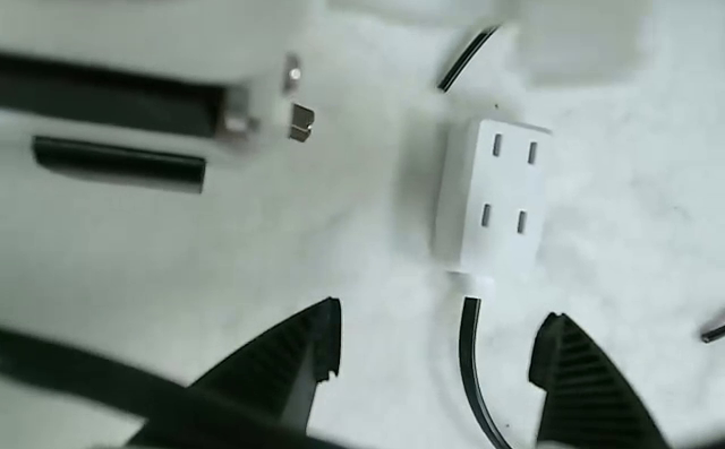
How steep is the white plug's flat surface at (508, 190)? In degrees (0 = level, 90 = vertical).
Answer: 3°
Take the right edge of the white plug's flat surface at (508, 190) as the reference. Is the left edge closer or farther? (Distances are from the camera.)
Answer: Closer
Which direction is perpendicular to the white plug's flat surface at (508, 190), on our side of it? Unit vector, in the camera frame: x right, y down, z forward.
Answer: (0.30, 0.09, -0.95)
